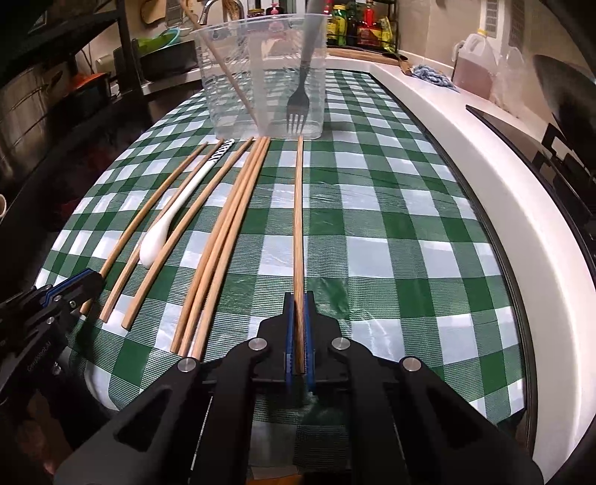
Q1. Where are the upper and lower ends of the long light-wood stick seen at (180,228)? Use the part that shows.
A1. (251,138) and (125,328)

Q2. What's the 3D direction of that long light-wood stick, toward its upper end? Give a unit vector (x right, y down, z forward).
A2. (0.25, -0.77, 0.59)

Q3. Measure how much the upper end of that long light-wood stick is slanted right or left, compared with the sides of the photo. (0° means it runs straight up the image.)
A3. 34 degrees right

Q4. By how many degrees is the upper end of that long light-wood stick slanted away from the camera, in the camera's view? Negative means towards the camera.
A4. 34

